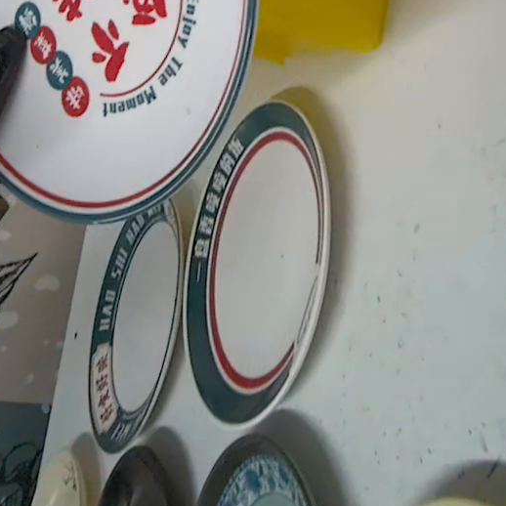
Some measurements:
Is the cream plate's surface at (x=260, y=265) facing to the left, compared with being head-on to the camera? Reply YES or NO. YES
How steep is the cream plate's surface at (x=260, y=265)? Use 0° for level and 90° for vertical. 2°
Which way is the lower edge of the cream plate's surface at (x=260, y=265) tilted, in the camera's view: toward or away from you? Toward
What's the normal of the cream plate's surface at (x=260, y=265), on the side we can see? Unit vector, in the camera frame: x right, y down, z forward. x=-0.85, y=-0.13, z=-0.51
